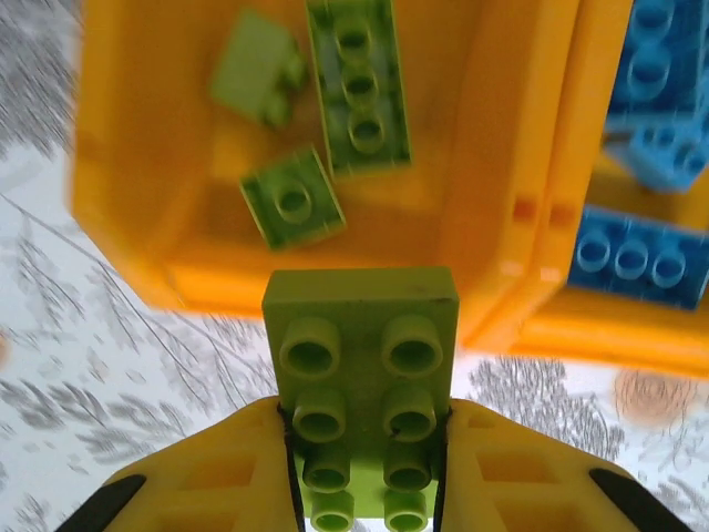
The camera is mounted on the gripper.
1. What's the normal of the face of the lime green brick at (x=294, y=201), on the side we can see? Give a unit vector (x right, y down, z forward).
[0.01, 0.09, -1.00]
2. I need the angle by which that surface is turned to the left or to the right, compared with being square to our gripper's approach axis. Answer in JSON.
{"direction": "right", "degrees": 2}
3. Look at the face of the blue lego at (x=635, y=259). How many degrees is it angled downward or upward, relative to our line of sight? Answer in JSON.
{"direction": "down", "degrees": 7}
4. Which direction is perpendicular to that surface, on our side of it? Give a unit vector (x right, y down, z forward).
[0.01, 0.11, -0.99]
